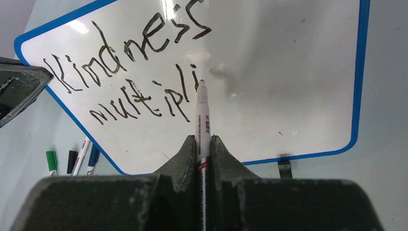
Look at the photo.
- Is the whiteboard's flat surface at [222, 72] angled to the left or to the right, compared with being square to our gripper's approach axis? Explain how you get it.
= Normal (right, down, forward): [-0.15, 0.59, -0.79]
Fingers: [0.01, -0.77, 0.64]
Result: Left.
